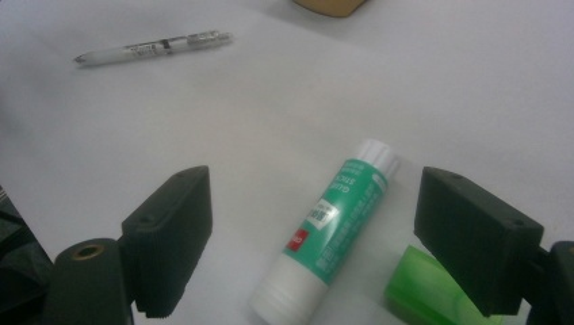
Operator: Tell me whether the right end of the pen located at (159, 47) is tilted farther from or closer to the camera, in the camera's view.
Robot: Closer.
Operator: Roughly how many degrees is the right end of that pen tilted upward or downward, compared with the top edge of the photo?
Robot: Up by 9 degrees.
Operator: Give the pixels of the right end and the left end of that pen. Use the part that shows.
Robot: (232, 35) and (75, 61)
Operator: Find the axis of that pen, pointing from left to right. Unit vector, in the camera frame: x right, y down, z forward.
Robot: [0.99, -0.10, -0.11]
